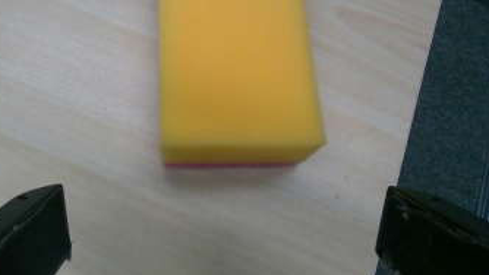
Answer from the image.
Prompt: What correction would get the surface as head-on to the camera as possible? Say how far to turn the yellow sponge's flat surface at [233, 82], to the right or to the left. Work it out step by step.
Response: Normal (right, down, forward): x=0.20, y=-0.36, z=-0.91
Result: Turn it to the left by 11 degrees.

